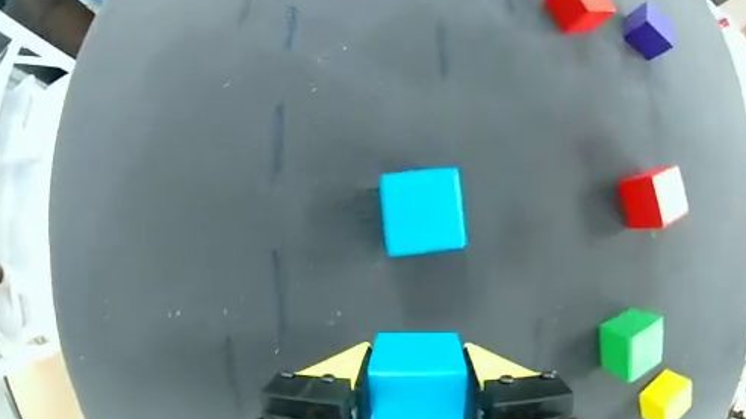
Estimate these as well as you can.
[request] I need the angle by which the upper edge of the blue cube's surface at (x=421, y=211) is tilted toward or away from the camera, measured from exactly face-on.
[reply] 4° away from the camera
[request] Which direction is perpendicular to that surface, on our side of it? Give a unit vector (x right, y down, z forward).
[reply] x=-0.05, y=-0.08, z=-1.00
